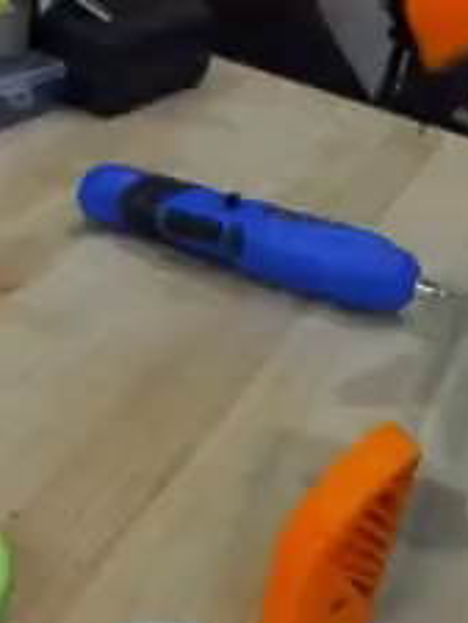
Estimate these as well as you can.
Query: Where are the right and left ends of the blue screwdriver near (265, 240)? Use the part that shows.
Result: (439, 291) and (79, 185)
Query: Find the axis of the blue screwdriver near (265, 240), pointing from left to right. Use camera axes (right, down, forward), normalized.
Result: x=0.93, y=0.26, z=-0.27
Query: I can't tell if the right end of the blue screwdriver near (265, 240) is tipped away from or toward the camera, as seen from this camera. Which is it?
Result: toward
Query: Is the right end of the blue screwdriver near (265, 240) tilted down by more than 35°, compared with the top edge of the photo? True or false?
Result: false
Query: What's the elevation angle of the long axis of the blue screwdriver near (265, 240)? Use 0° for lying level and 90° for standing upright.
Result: 2°
